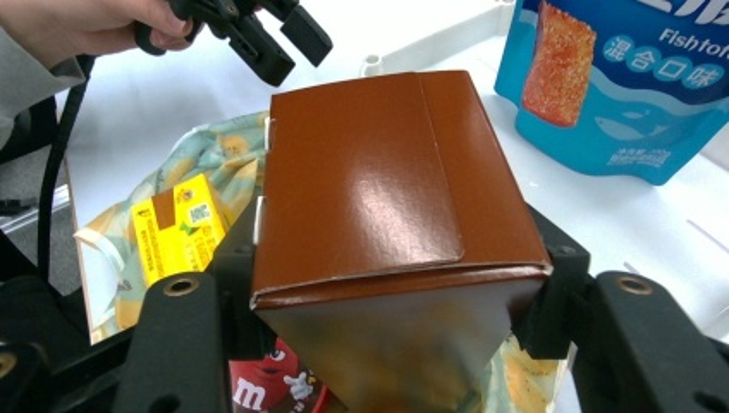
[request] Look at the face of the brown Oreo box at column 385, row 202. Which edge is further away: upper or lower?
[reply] the upper edge
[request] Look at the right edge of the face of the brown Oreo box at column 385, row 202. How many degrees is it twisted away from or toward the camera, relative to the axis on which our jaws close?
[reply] toward the camera by 3 deg
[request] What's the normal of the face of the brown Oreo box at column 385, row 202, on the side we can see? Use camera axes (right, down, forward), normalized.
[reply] (-0.05, -0.58, -0.81)
